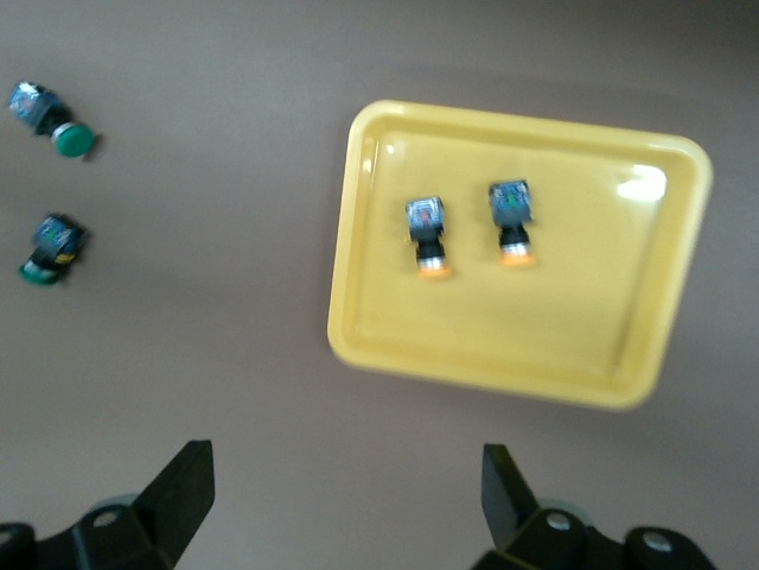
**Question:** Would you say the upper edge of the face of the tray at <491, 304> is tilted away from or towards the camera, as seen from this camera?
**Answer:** towards the camera

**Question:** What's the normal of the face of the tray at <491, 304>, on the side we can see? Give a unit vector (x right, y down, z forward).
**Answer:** x=-0.12, y=0.19, z=-0.97

